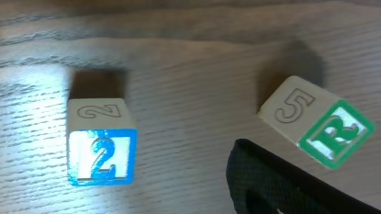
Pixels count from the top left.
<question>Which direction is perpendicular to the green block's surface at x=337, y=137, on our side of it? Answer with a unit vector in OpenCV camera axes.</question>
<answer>[0.37, 0.44, -0.82]</answer>
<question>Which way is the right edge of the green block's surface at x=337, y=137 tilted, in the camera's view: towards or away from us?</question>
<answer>away from us</answer>
